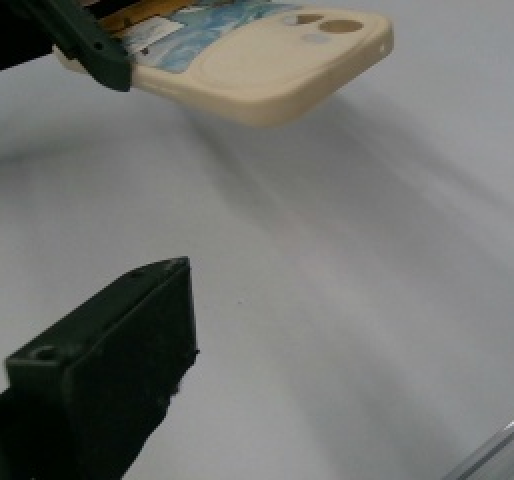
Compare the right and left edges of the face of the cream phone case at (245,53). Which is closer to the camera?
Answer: the right edge
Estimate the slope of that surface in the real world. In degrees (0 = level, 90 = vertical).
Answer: 4°
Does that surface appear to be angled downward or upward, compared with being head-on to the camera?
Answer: upward
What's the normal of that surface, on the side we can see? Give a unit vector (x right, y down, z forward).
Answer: x=-0.29, y=-0.68, z=-0.67
